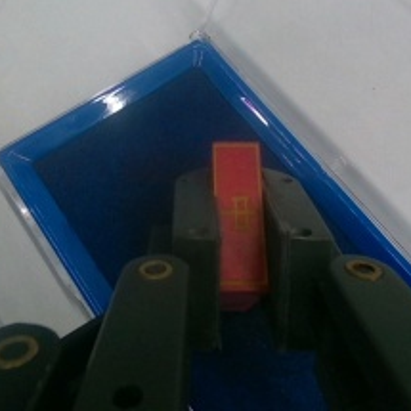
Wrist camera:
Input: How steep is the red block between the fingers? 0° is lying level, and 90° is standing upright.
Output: 3 degrees
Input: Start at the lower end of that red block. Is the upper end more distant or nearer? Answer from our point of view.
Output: More distant
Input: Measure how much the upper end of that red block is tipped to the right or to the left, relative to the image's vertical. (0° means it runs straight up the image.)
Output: To the left by 4 degrees
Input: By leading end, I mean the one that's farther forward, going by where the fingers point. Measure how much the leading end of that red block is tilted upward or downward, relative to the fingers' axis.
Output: Upward by 47 degrees
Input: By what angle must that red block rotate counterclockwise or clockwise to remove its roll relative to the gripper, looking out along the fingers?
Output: Turn it clockwise by 2 degrees
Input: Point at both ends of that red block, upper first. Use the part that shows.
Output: (234, 141) and (247, 310)
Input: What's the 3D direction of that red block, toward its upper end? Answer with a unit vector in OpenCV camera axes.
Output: [-0.04, -0.93, 0.37]
